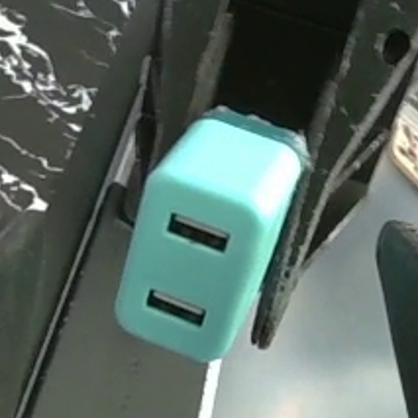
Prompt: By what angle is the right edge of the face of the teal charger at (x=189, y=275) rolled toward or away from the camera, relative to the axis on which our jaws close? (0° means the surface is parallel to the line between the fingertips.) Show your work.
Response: Normal (right, down, forward): x=-0.22, y=0.35, z=-0.91
Line between the fingertips: x=1.00, y=0.01, z=-0.01
Result: toward the camera by 12 deg

